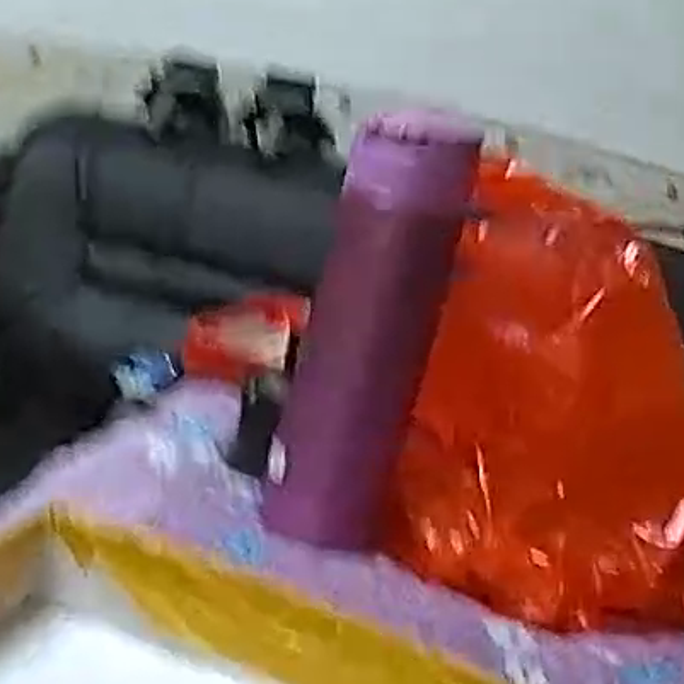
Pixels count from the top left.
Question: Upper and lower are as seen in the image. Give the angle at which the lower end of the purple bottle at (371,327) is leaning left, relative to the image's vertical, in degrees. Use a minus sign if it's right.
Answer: 14

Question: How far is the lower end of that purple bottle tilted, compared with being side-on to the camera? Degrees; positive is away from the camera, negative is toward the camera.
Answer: 3

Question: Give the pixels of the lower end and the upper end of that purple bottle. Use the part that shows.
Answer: (312,546) and (422,108)

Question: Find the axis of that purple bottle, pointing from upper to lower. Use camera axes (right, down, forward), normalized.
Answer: x=-0.26, y=0.96, z=0.08

